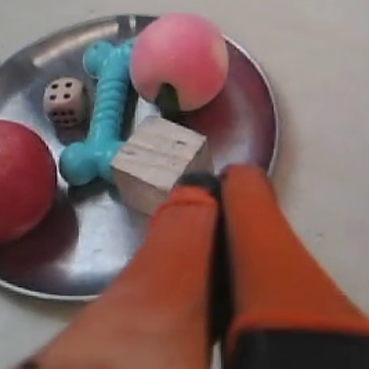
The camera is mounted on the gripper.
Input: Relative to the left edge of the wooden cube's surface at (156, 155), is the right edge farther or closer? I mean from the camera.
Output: closer
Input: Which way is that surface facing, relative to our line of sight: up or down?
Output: up
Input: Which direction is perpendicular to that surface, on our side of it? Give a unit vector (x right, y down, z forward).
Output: [-0.15, -0.58, -0.80]
